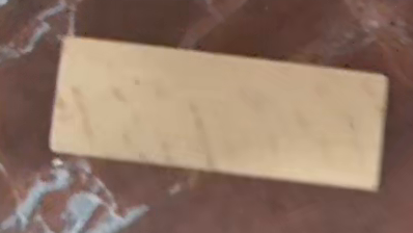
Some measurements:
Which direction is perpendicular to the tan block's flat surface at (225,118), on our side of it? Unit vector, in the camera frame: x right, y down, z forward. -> [-0.06, 0.03, -1.00]
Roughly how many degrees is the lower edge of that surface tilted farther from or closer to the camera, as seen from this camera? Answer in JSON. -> {"direction": "farther", "degrees": 2}
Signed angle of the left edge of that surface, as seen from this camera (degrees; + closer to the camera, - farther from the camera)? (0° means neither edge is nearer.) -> -2
